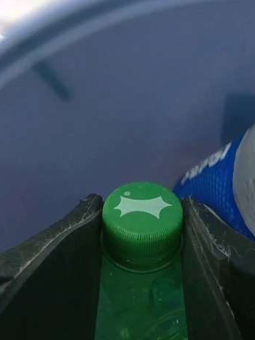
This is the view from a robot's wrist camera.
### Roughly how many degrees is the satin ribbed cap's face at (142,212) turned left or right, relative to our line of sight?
4° right

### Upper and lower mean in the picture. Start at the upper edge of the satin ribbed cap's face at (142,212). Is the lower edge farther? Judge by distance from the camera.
nope

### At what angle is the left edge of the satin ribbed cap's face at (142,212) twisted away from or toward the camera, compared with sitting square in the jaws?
4° toward

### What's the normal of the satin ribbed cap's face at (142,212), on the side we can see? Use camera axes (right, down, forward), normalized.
(0.02, -0.73, -0.69)

